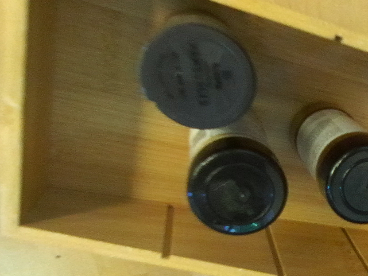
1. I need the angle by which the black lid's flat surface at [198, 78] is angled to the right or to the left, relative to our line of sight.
Left by 3 degrees.
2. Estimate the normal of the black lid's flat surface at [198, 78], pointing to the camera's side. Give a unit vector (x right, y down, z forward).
x=-0.09, y=0.22, z=-0.97
